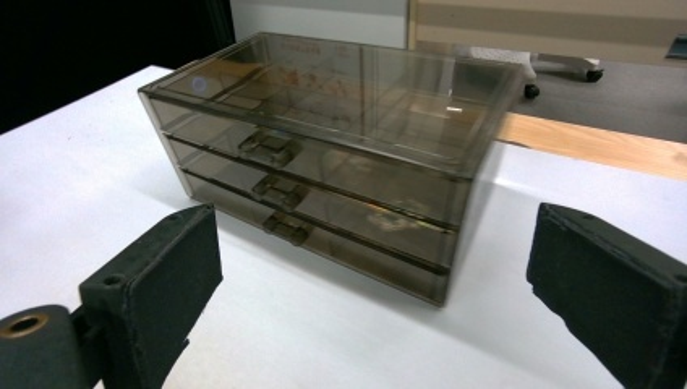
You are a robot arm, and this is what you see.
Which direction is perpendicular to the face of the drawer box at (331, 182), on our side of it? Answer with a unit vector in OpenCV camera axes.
(-0.51, 0.60, -0.62)
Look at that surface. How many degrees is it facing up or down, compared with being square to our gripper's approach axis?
Down by 26°
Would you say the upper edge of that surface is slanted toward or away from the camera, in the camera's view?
Toward
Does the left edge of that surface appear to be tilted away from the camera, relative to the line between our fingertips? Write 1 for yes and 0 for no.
1
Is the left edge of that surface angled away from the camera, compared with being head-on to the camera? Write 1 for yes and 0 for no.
1
